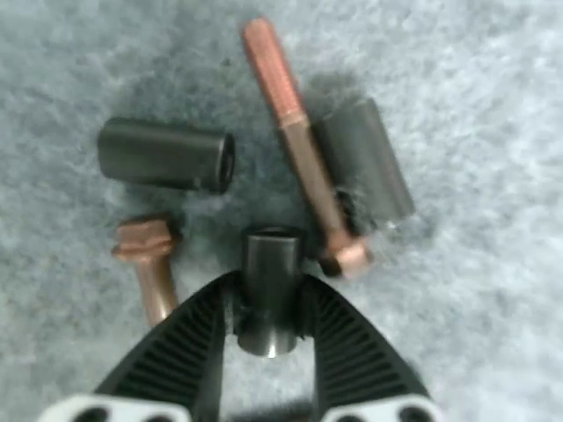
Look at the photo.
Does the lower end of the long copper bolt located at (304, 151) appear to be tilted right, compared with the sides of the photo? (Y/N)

Y

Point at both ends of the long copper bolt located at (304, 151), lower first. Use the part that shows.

(352, 270) and (252, 20)

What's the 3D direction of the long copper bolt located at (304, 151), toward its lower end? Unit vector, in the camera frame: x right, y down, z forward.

(0.37, 0.93, 0.02)

